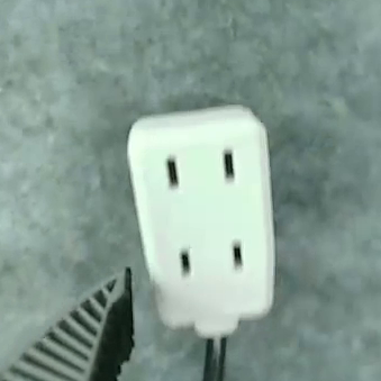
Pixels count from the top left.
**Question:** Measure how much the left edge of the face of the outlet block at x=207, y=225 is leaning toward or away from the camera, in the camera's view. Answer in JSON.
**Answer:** {"direction": "toward", "degrees": 5}

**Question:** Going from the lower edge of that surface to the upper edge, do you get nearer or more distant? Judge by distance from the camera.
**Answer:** Nearer

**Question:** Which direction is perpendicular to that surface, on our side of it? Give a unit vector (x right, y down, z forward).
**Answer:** [0.05, 0.32, -0.95]

